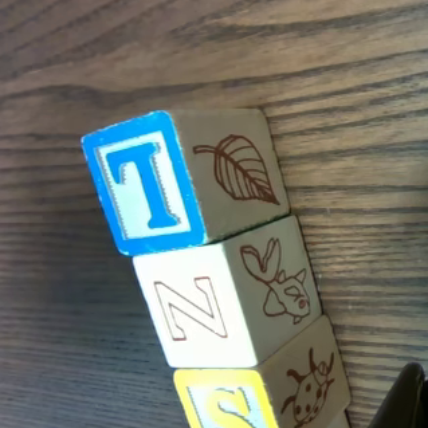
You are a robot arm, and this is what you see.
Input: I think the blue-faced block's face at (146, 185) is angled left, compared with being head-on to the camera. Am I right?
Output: Yes.
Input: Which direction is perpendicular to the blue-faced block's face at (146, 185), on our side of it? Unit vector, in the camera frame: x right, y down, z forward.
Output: (-0.69, 0.22, -0.69)
